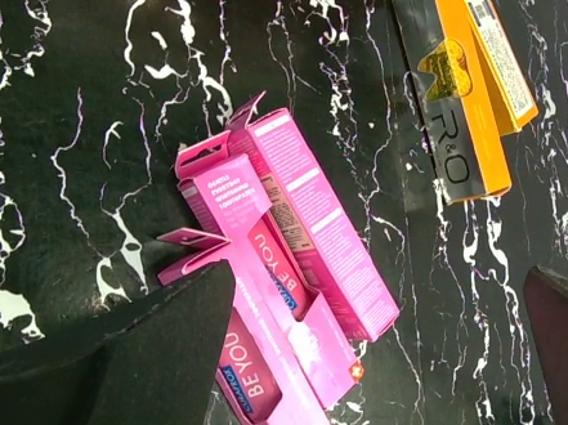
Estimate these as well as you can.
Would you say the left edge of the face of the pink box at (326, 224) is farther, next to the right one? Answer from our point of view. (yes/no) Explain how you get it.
Normal (right, down, forward): x=0.48, y=-0.15, z=-0.86
Result: No
